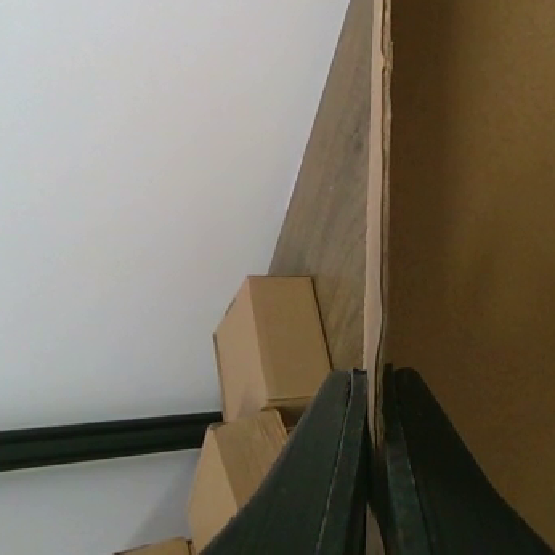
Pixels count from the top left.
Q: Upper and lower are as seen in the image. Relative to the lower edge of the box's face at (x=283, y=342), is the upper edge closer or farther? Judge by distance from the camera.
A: farther
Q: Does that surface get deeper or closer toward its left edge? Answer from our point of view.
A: closer
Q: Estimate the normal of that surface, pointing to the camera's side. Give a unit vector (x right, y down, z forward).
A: x=0.34, y=-0.50, z=-0.80
